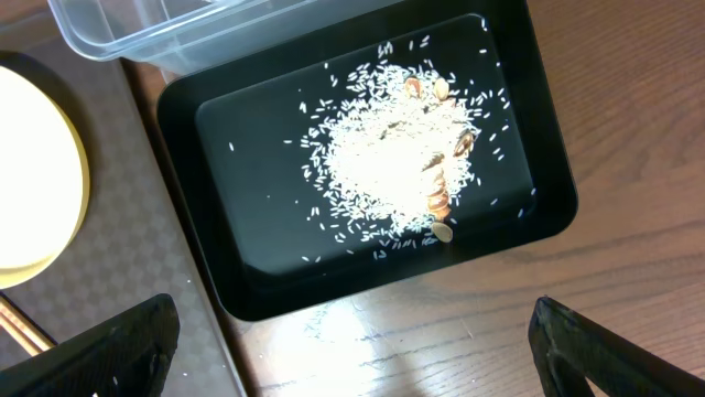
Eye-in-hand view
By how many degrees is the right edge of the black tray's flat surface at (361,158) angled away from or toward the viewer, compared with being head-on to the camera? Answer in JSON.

{"direction": "none", "degrees": 0}

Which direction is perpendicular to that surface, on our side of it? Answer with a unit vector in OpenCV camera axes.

[-0.03, 0.09, -1.00]

